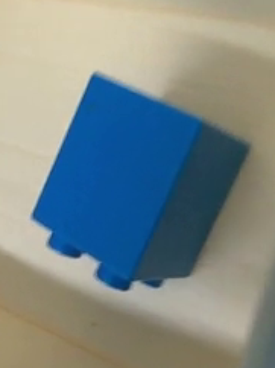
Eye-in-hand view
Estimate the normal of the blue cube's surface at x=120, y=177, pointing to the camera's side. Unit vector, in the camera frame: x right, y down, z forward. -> [-0.47, -0.12, -0.87]
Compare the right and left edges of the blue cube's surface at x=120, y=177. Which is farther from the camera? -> left
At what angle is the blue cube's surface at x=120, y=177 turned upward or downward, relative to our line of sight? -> 8 deg up
